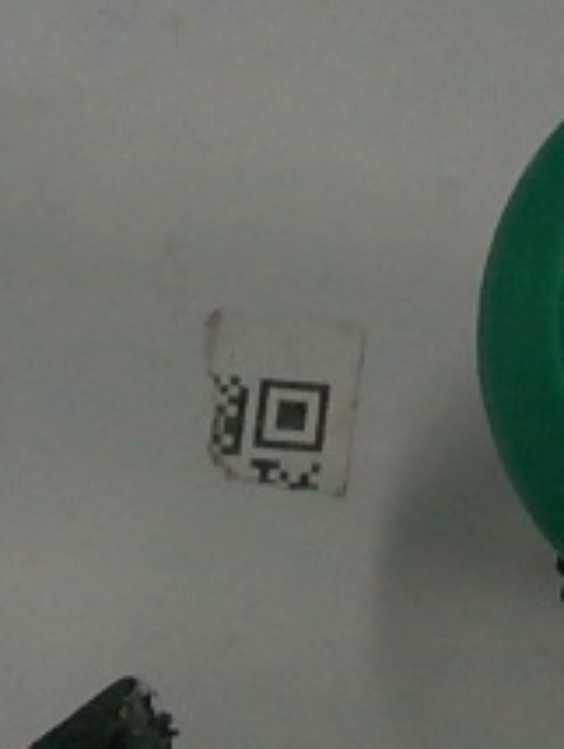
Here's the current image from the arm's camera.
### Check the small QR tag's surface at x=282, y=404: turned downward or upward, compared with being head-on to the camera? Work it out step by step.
Normal (right, down, forward): x=-0.25, y=-0.20, z=-0.95
Result: upward

